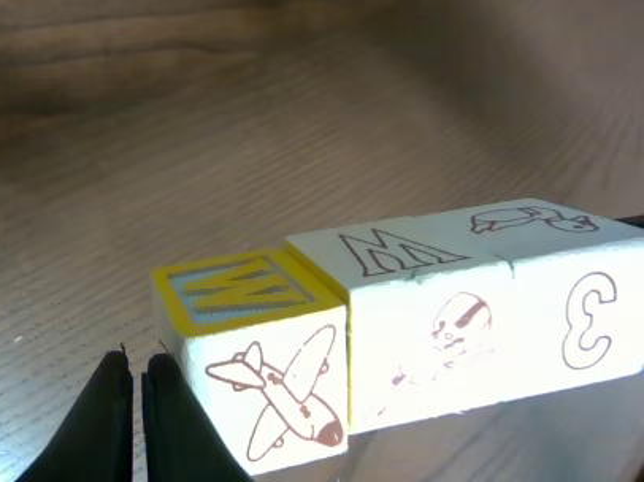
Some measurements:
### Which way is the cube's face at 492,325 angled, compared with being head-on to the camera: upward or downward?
Downward.

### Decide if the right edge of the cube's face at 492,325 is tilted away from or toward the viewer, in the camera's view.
Away from the viewer.

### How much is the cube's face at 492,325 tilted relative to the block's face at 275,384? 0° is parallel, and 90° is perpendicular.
1 degree.

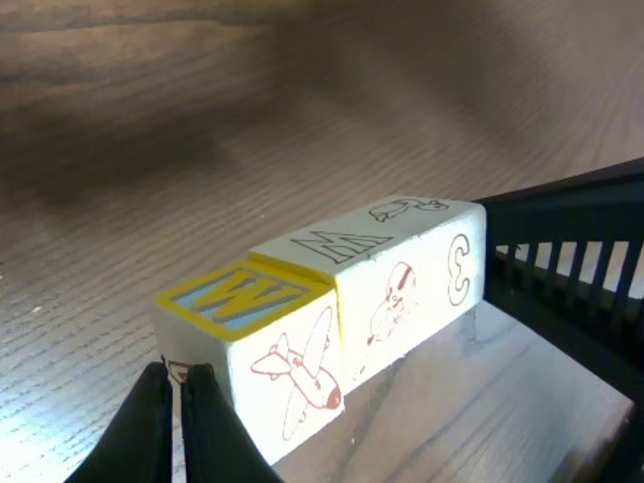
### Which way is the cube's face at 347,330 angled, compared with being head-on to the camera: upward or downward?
Downward.

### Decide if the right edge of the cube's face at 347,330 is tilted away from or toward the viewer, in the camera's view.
Away from the viewer.

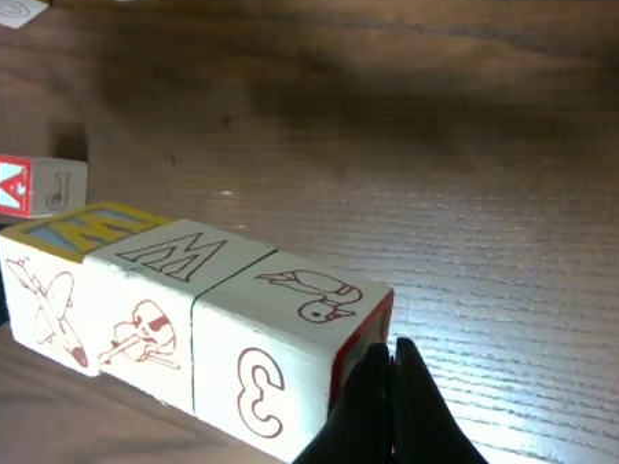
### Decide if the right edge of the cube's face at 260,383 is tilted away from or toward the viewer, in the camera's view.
Toward the viewer.

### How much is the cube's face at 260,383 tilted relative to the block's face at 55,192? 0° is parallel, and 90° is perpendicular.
90 degrees.

